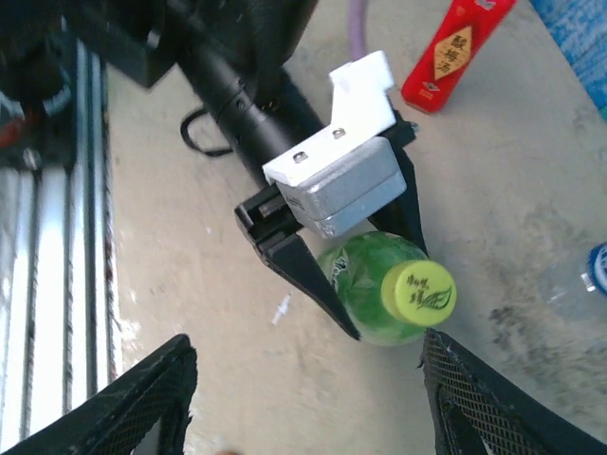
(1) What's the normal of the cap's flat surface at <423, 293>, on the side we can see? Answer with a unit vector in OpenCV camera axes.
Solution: [0.12, -0.06, -0.99]
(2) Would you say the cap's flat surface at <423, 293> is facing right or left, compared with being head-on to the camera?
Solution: Right
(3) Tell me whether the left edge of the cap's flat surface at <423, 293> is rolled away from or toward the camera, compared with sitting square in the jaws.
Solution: Toward
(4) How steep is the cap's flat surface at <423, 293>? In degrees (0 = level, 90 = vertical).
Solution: 20°
